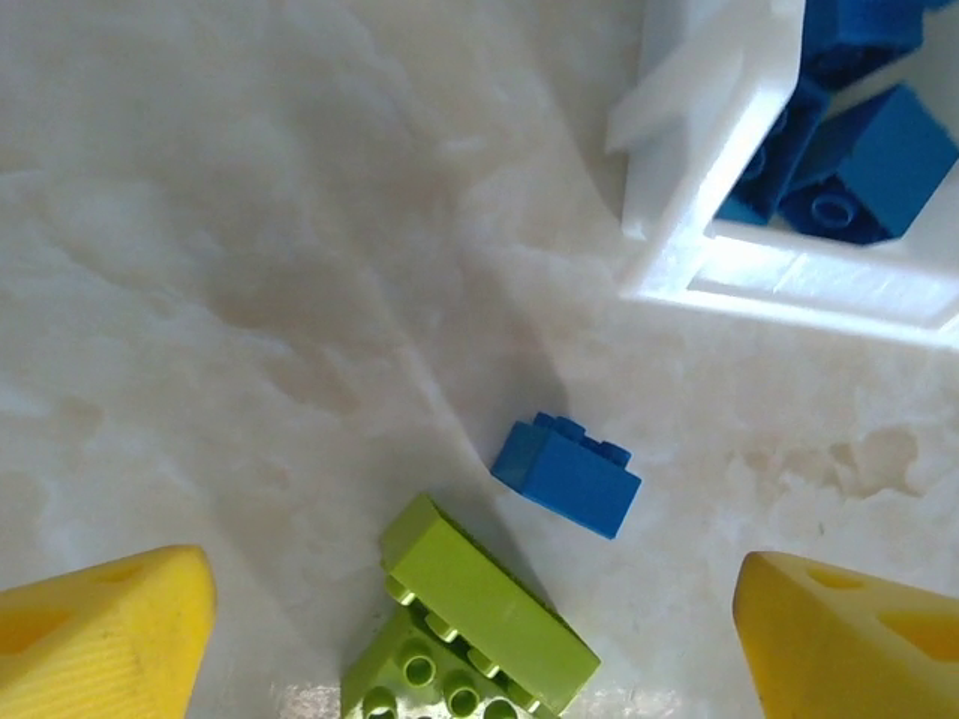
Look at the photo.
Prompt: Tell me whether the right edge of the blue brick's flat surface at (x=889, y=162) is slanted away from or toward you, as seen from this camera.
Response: away

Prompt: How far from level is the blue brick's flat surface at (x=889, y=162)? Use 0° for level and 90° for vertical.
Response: 1 degree

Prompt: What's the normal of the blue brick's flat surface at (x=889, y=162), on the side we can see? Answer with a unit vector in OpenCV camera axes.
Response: x=0.22, y=0.00, z=-0.98

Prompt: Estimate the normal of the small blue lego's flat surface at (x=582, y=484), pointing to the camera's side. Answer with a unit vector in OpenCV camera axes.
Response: x=0.19, y=-0.03, z=-0.98

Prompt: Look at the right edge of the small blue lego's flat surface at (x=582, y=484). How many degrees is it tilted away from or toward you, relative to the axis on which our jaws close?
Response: 10 degrees away

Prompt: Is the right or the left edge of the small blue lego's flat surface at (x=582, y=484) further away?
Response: right

